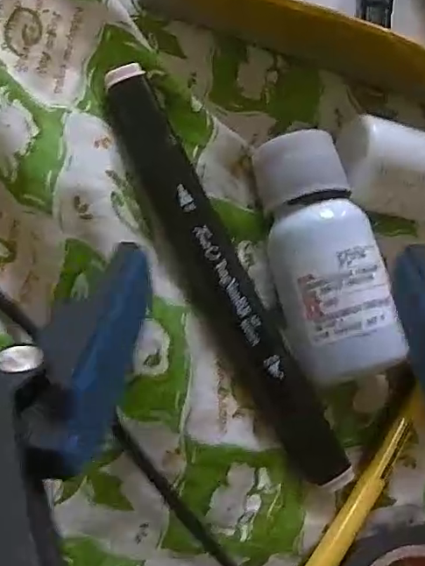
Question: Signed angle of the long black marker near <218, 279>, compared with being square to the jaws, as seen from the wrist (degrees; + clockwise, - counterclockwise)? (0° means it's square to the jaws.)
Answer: -31

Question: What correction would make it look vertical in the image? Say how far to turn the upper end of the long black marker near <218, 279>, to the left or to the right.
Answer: turn it 28° to the right

